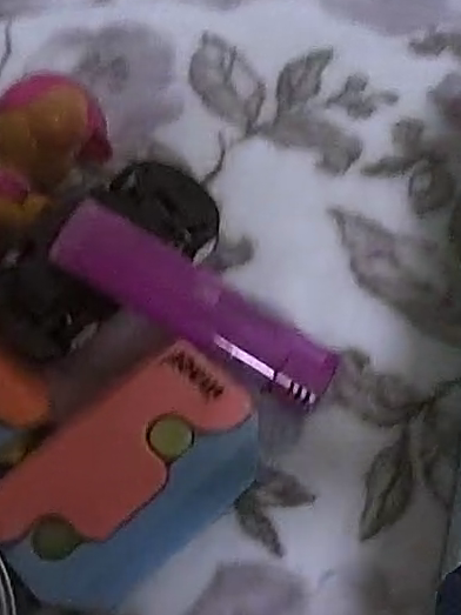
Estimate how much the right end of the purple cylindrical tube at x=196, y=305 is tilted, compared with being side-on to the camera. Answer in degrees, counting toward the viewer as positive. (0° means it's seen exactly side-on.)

-3

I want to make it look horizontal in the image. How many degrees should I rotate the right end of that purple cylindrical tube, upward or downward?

turn it 31 deg up

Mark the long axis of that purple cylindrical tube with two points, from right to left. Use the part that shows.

x=328, y=387 and x=63, y=225

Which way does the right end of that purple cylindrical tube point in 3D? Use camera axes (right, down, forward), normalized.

(0.85, 0.52, 0.09)

